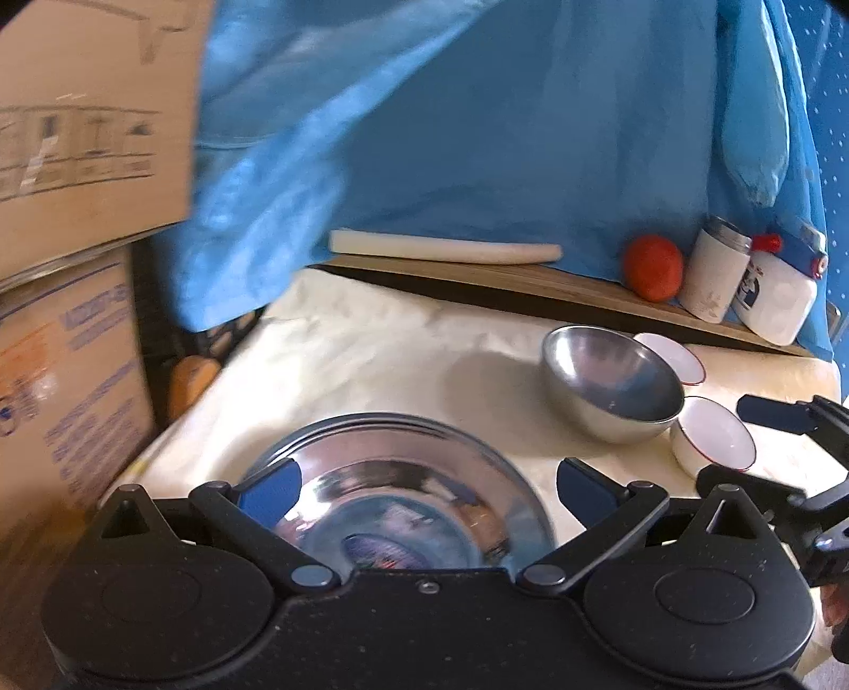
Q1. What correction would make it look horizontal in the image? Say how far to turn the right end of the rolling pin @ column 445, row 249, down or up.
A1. Turn it 4 degrees up.

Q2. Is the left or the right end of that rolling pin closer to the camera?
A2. Left.

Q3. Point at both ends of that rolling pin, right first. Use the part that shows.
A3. column 561, row 260 and column 328, row 244

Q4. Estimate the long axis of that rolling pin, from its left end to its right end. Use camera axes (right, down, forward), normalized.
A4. x=0.98, y=0.02, z=0.17

